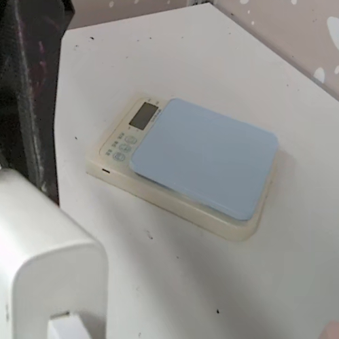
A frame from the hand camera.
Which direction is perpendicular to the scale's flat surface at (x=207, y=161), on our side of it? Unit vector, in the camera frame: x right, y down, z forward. [0.14, -0.69, -0.71]
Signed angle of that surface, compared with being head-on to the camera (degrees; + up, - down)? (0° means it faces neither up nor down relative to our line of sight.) 46
